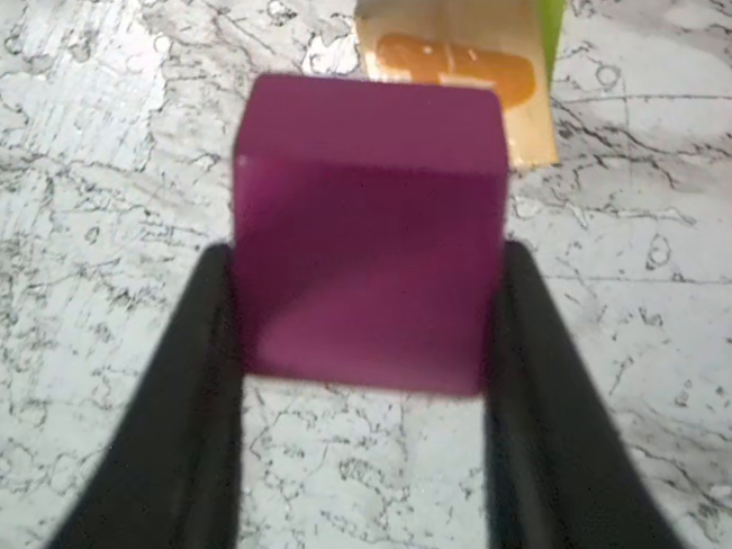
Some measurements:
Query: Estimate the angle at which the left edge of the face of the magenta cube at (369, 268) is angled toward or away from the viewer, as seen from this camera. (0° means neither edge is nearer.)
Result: 4 degrees away
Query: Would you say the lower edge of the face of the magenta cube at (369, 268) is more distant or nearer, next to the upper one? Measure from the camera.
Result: more distant
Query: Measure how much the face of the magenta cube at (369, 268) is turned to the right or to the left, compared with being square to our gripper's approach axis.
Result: 3 degrees left
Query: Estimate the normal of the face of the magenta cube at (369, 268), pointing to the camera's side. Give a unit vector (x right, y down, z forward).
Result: x=-0.05, y=0.67, z=-0.74
